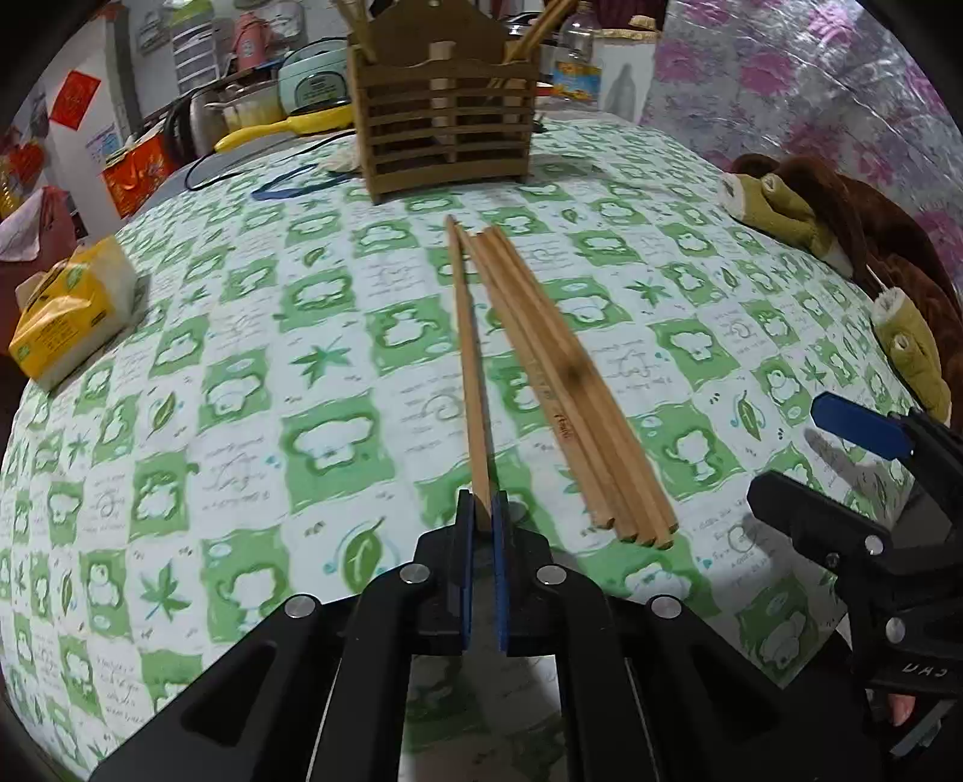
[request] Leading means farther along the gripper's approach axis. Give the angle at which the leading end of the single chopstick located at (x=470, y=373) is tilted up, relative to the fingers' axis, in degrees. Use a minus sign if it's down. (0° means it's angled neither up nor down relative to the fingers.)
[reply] 42
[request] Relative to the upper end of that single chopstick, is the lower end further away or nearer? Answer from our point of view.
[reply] nearer
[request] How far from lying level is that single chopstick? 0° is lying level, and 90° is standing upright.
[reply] 1°
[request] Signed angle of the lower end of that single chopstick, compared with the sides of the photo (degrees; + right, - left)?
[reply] 6
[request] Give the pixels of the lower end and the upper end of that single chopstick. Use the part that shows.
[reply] (x=487, y=531) and (x=454, y=215)
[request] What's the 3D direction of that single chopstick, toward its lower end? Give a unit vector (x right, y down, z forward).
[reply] (0.10, 0.80, -0.59)
